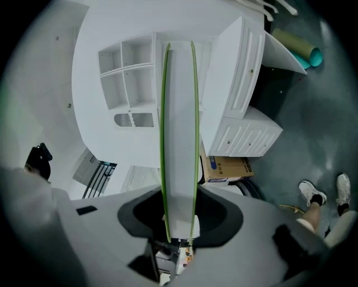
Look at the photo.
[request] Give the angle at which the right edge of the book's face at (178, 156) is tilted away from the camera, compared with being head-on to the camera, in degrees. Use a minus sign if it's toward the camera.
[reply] 1
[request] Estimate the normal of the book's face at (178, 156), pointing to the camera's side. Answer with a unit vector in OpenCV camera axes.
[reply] x=0.02, y=0.02, z=-1.00
